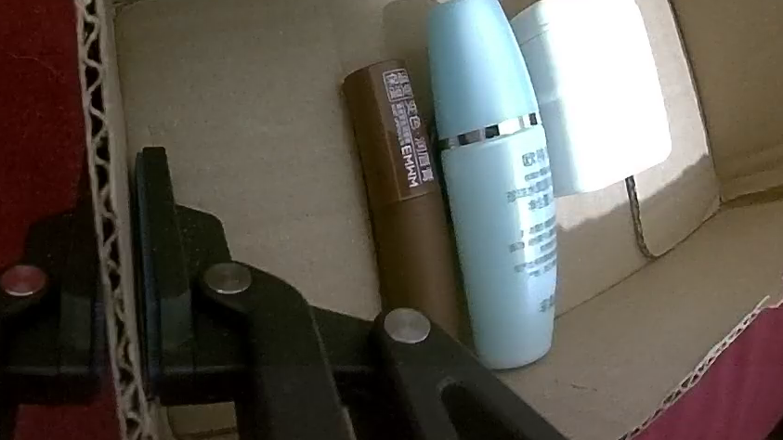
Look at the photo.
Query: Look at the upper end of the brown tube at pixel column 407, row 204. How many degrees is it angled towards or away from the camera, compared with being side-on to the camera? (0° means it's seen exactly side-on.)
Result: 5° towards the camera
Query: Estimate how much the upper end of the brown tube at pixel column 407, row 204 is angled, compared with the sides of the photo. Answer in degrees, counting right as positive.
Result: -12
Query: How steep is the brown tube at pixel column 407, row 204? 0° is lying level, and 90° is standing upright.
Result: 2°
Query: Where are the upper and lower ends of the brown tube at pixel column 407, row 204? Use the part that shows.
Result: column 371, row 65 and column 432, row 343
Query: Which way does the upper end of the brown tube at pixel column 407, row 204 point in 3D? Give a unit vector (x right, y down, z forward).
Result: (-0.24, -0.96, -0.11)
